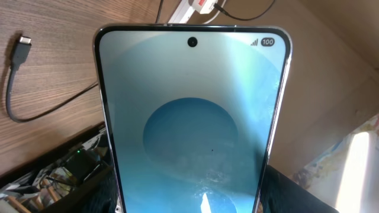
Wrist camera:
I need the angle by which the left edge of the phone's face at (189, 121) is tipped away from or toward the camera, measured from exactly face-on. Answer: 0 deg.
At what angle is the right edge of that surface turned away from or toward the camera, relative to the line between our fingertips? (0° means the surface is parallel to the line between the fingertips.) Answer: 0 deg.
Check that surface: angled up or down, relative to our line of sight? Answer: Down.
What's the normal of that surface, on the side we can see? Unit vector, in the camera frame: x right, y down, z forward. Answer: [0.00, 0.34, -0.94]
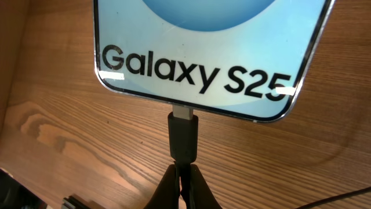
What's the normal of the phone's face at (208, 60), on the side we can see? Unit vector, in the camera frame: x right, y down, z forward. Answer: [-0.23, 0.29, -0.93]
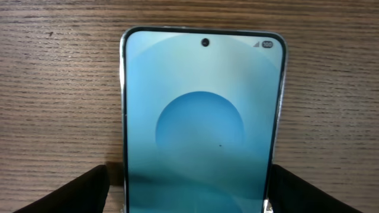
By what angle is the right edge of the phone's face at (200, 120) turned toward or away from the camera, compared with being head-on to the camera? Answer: 5 deg away.
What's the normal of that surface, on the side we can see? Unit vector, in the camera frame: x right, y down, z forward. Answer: [0.04, 0.18, -0.98]
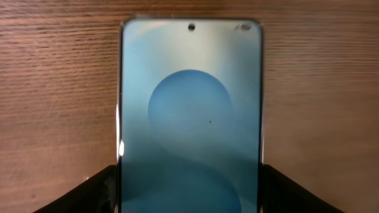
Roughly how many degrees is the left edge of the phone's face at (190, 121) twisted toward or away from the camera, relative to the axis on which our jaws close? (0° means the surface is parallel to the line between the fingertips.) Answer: 4 deg toward.
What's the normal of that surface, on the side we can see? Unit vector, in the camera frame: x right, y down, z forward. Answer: [0.07, 0.08, -0.99]
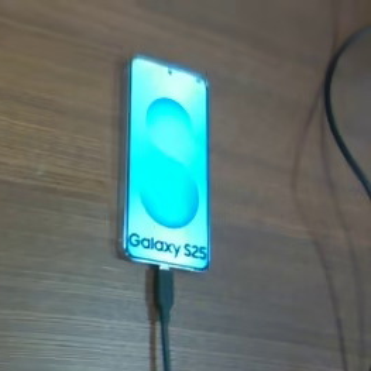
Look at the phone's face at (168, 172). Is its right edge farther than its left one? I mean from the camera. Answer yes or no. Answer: Yes.
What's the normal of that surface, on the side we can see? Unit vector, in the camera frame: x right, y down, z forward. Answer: [0.71, -0.26, -0.66]
